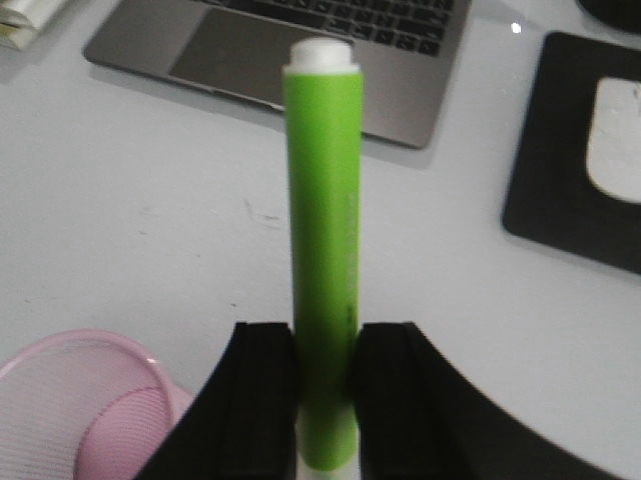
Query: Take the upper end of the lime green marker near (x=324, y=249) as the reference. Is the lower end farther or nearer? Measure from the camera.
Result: Farther.
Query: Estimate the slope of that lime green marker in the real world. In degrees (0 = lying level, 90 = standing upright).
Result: 52°.
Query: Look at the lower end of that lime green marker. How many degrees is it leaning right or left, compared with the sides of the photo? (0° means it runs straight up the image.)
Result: 0°.
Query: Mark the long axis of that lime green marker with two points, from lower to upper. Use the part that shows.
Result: (x=324, y=470) and (x=325, y=38)
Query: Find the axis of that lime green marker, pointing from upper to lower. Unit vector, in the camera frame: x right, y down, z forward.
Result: (0.00, 0.91, 0.41)
